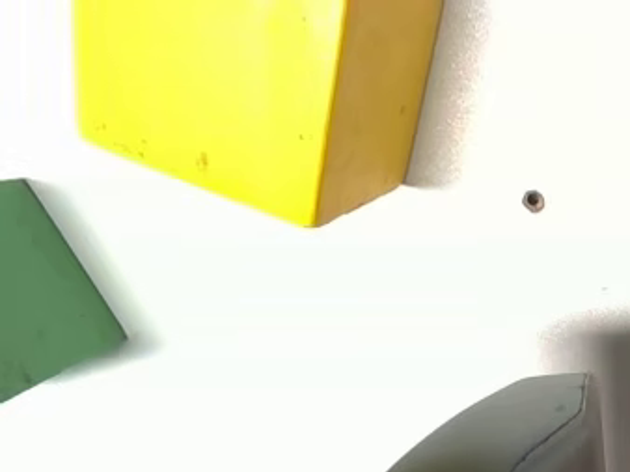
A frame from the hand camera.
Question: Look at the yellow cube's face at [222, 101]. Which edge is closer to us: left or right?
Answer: the right edge

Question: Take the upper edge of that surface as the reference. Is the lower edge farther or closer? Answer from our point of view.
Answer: farther

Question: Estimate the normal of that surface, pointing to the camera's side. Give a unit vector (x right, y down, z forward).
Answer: x=-0.44, y=0.25, z=-0.86

